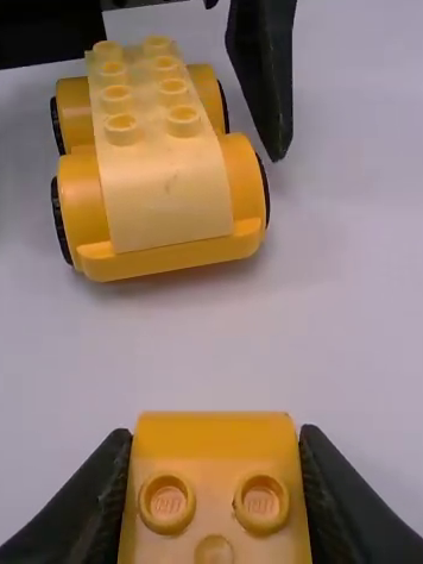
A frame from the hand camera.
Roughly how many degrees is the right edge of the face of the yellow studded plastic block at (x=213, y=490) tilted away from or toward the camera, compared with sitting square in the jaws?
3° away.
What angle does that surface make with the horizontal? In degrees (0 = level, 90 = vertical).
3°.
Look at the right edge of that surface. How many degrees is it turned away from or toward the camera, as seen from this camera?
2° away.
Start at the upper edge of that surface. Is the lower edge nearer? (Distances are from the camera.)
Yes.
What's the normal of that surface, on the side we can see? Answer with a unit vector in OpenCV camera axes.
[0.03, -0.68, -0.74]
